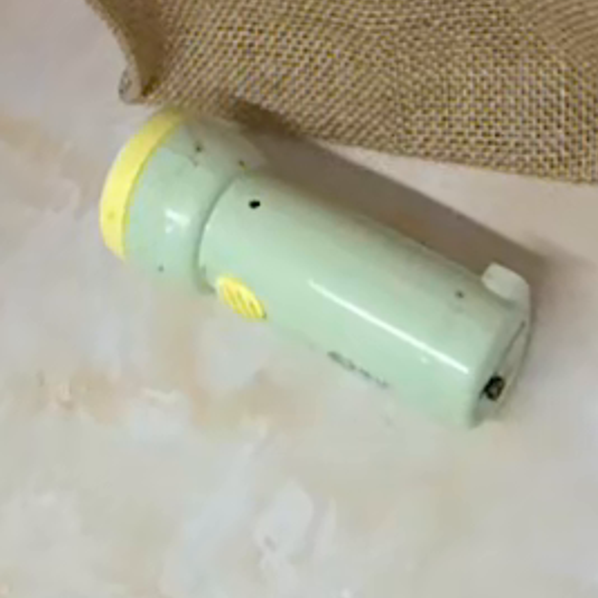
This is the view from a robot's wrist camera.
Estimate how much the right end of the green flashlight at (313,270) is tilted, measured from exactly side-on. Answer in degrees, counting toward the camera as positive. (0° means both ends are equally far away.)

22

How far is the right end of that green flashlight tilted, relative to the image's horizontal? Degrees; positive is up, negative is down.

-28

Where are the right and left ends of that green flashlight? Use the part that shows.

(515,379) and (114,162)

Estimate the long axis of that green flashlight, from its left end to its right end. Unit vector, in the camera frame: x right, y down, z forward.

x=0.83, y=0.42, z=-0.37

